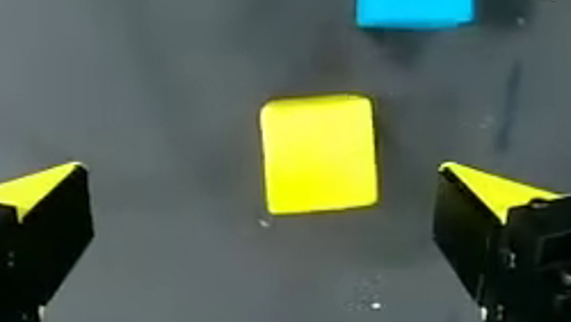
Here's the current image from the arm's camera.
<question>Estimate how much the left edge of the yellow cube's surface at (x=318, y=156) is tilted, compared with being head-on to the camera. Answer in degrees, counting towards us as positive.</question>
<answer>4</answer>
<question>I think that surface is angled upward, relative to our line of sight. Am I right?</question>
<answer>no</answer>
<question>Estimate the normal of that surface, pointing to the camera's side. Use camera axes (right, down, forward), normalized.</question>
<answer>[0.00, 0.18, -0.98]</answer>
